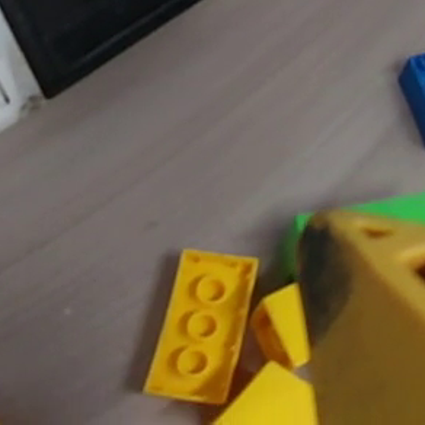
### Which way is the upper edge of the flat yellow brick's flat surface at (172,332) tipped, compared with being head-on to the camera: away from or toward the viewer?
away

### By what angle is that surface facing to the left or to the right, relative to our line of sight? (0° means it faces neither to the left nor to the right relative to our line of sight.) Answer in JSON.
{"direction": "none", "degrees": 0}

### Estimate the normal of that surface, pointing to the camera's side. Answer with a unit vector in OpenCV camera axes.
[0.03, -0.45, -0.89]

